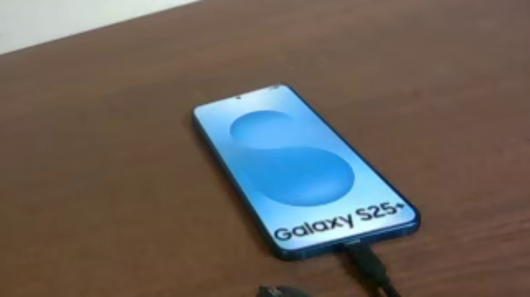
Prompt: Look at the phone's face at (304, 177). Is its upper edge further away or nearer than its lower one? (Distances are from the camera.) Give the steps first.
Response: Normal (right, down, forward): (-0.06, -0.78, -0.62)
Result: further away

